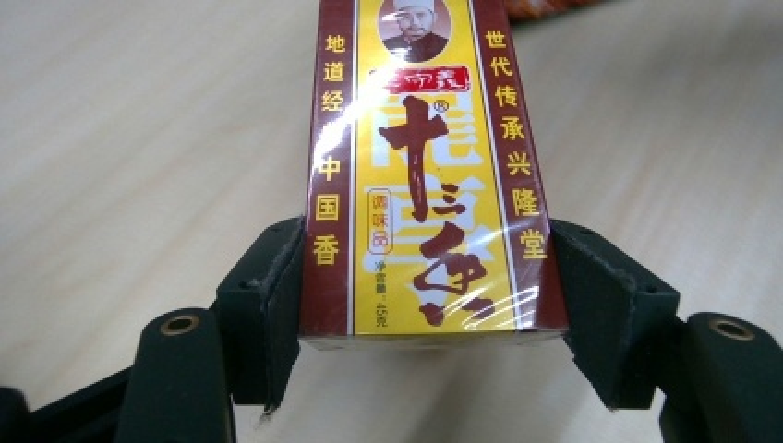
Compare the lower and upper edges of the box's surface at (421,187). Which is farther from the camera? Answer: Upper
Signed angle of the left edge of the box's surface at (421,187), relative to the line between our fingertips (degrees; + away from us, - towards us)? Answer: 1
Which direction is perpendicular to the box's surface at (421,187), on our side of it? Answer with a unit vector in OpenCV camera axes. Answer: [-0.02, -0.39, -0.92]
